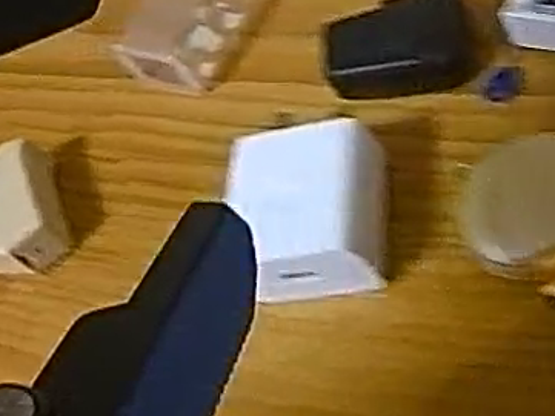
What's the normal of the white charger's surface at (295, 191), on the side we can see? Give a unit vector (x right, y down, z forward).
x=-0.46, y=-0.48, z=-0.75

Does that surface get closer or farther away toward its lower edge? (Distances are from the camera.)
Closer

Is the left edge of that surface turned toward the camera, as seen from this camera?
No

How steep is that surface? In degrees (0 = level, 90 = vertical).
0°

